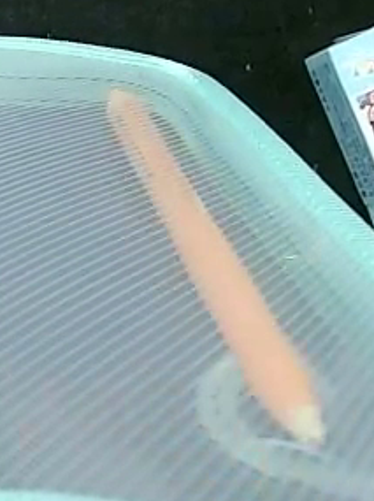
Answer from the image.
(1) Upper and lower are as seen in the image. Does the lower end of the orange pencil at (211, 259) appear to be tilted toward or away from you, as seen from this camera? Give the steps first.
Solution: Ends: lower (318, 440); upper (112, 91)
Axis, upper to lower (right, down, forward): x=0.39, y=0.73, z=-0.57
Result: toward me
